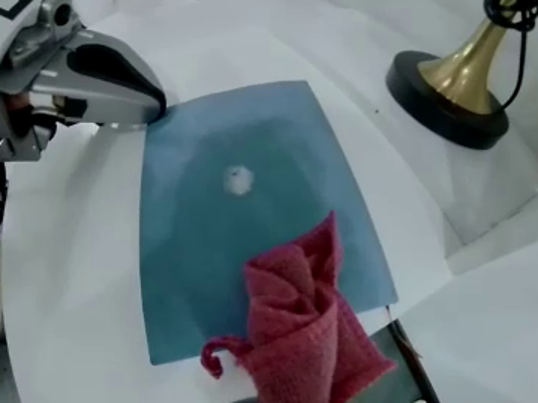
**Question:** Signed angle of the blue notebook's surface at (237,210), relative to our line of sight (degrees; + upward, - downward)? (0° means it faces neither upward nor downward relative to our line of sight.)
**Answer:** 32

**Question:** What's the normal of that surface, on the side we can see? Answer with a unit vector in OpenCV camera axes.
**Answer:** (-0.06, -0.55, -0.83)

